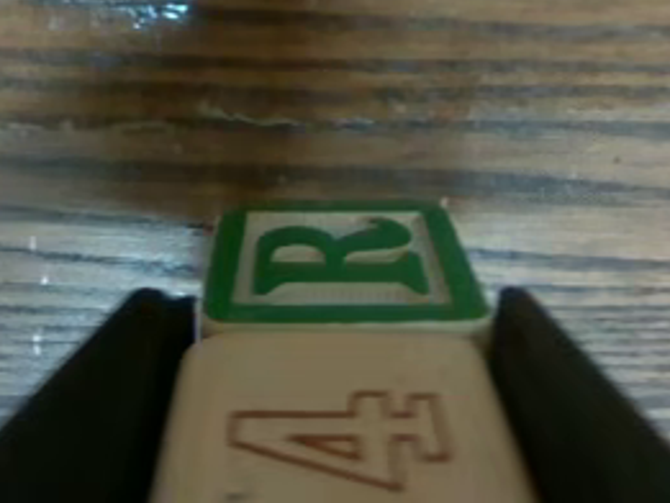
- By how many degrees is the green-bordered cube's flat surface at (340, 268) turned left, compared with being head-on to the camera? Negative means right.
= -3
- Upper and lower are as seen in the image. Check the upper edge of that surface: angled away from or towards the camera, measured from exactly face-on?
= away from the camera
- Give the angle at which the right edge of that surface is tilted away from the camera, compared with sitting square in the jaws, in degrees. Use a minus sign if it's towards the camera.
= 0
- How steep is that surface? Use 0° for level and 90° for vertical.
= 90 degrees
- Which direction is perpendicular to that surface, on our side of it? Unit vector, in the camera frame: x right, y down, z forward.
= [0.02, -0.89, -0.45]
